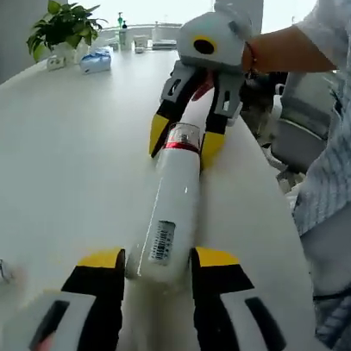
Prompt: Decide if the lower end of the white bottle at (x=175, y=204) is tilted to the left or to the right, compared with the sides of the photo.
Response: To the left

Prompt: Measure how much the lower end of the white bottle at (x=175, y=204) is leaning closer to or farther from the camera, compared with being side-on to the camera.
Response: Closer to the camera by 46 degrees

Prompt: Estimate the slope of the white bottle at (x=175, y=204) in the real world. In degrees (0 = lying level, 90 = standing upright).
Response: 3 degrees

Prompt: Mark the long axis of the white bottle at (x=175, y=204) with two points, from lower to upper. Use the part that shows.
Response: (x=160, y=284) and (x=186, y=123)

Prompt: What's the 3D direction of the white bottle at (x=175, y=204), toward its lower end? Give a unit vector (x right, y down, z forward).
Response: (-0.12, 0.69, -0.71)

